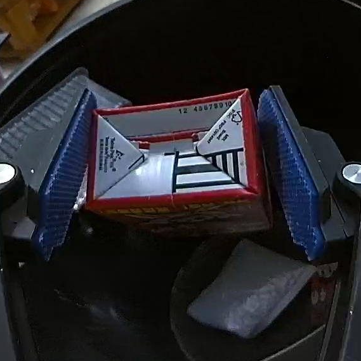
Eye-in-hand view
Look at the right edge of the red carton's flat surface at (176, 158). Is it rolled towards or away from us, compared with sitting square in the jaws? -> towards us
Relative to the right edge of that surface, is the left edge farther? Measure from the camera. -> yes
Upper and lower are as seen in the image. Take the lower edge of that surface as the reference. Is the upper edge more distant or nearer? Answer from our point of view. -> more distant
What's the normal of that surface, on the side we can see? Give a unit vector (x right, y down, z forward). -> [-0.24, -0.34, -0.91]
